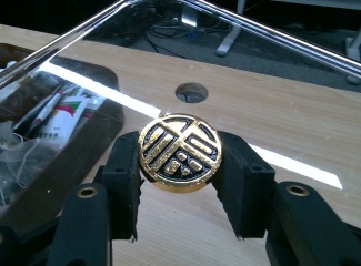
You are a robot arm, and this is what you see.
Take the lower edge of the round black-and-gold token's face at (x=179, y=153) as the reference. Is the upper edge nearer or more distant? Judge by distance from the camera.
more distant
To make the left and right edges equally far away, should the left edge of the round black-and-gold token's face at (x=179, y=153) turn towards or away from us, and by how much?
turn it 1 degree towards us
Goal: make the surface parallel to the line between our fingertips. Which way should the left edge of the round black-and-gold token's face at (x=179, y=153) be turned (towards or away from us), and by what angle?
turn it 6 degrees towards us
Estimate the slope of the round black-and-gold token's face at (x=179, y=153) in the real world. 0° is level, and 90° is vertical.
17 degrees
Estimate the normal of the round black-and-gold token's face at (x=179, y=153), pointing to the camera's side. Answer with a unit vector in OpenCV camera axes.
x=-0.01, y=-0.41, z=-0.91
